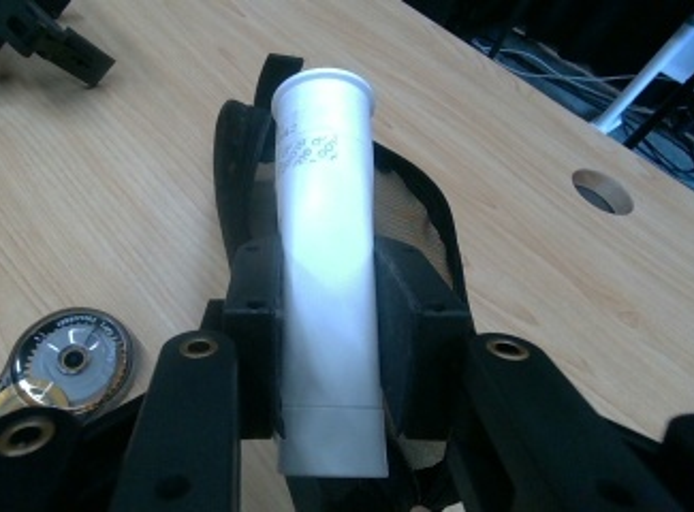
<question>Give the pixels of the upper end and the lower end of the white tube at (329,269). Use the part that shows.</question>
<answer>(325,68) and (332,476)</answer>
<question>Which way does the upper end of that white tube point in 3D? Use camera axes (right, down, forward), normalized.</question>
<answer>x=-0.03, y=-0.96, z=0.29</answer>
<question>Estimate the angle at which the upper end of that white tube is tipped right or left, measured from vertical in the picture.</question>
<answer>1° left</answer>
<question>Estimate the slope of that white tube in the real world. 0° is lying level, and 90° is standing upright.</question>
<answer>20°</answer>
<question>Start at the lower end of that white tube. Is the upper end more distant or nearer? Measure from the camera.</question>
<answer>More distant</answer>
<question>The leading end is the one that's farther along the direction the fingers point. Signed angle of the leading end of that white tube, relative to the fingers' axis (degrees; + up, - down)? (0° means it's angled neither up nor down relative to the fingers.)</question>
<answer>55</answer>
